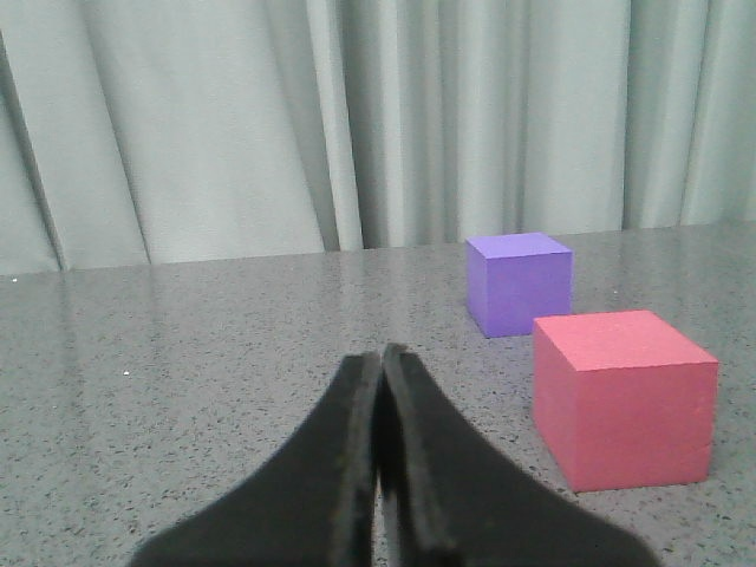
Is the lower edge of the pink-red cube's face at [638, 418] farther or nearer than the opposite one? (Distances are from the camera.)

farther

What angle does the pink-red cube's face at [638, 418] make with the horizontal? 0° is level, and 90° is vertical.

90°

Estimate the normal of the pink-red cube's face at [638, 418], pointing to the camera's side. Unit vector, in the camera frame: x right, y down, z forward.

[0.02, 0.32, -0.95]

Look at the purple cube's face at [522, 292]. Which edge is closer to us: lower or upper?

upper

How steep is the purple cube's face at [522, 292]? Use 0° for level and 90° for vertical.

90°

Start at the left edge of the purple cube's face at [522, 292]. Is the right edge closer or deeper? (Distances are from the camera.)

deeper

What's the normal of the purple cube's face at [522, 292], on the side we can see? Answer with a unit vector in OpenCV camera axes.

[0.08, 0.32, -0.94]

